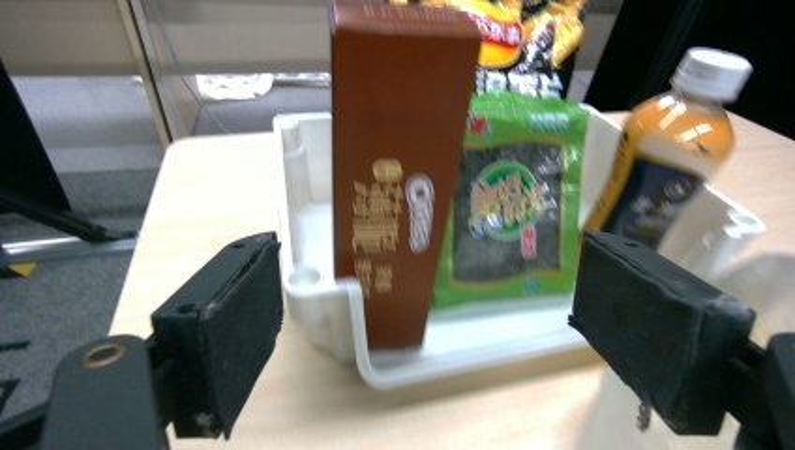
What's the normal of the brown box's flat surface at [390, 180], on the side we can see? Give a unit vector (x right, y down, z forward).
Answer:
x=0.13, y=0.59, z=-0.79
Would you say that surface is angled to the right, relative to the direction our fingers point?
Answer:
yes
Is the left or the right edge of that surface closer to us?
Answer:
left
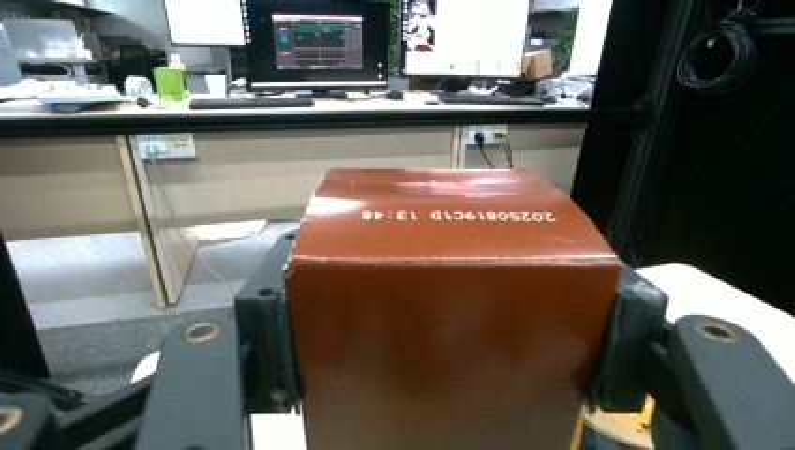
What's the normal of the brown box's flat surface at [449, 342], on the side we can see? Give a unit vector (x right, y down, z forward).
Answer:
x=0.05, y=0.40, z=-0.92
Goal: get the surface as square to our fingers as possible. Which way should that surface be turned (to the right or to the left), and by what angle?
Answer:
turn it left by 2°
